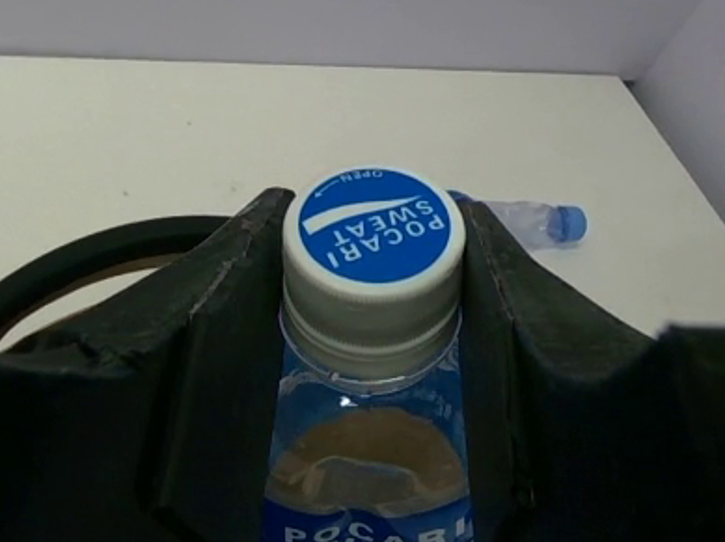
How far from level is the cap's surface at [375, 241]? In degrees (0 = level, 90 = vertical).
14°
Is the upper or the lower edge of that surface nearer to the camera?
lower
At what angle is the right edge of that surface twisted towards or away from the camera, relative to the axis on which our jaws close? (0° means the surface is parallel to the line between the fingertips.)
away by 7°
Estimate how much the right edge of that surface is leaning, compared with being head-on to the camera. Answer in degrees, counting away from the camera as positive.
8
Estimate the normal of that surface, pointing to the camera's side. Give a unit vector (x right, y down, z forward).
(0.09, -0.58, -0.81)
